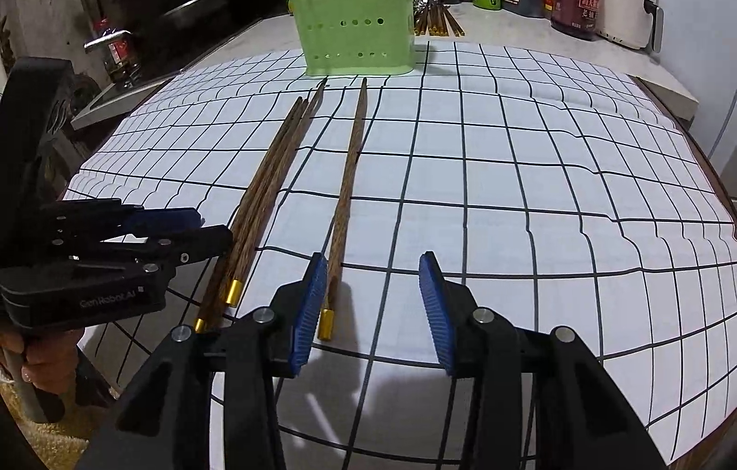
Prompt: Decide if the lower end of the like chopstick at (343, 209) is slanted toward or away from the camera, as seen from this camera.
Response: Toward the camera

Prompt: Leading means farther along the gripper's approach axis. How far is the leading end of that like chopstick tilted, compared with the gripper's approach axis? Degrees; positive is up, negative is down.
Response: 33

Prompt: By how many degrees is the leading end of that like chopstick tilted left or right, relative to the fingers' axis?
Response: 4 deg right

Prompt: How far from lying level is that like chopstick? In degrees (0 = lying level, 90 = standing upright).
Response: 0 deg

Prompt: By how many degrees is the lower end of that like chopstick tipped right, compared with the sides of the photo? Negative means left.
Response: -9

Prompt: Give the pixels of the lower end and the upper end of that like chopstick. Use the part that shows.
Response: (324, 340) and (366, 78)

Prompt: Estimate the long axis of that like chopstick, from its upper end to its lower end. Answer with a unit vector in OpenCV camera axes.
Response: (-0.07, 0.83, -0.55)

